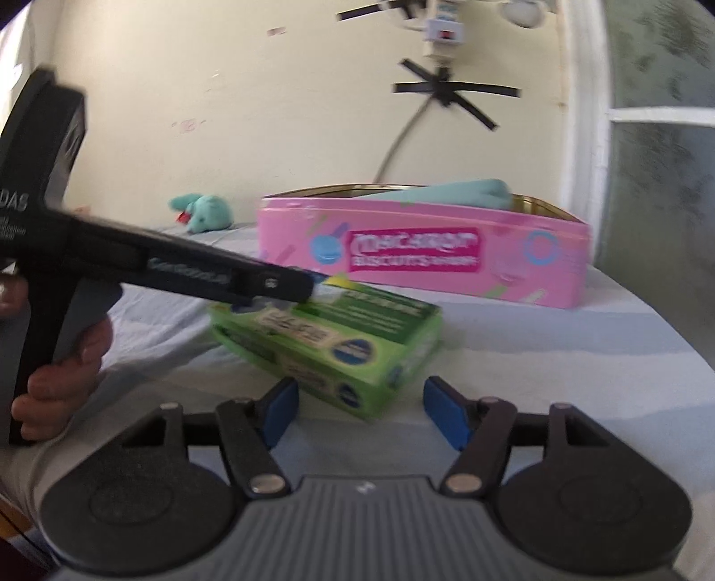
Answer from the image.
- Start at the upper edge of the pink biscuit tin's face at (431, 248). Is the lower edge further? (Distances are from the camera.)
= Yes.
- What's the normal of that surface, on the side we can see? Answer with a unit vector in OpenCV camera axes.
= x=-0.33, y=0.35, z=-0.88
